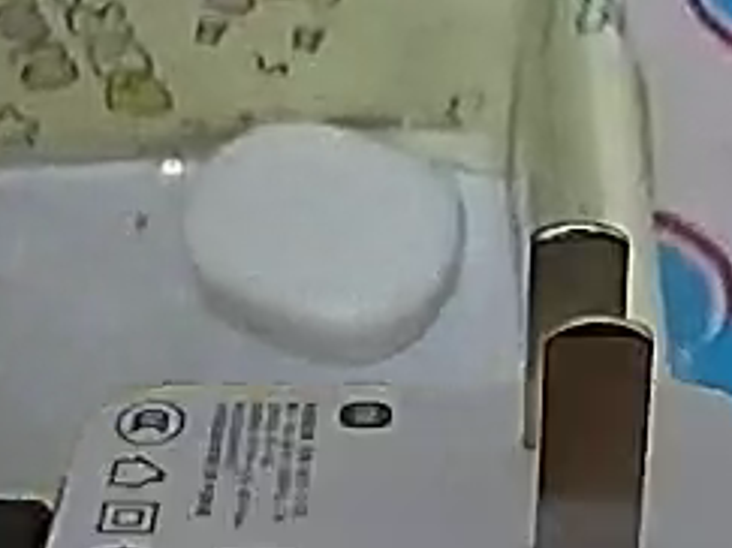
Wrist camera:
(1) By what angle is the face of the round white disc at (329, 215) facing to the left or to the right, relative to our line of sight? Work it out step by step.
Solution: Normal (right, down, forward): x=-0.02, y=-0.53, z=-0.85
Result: to the left by 3 deg
